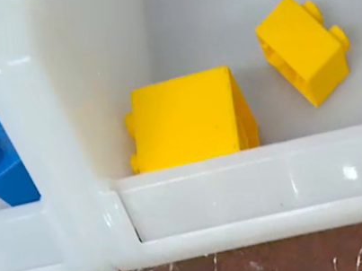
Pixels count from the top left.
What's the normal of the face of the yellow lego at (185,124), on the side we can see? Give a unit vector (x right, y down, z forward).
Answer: (-0.44, -0.49, -0.75)
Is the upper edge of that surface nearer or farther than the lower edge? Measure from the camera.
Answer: farther
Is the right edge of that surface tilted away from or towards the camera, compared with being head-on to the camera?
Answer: towards
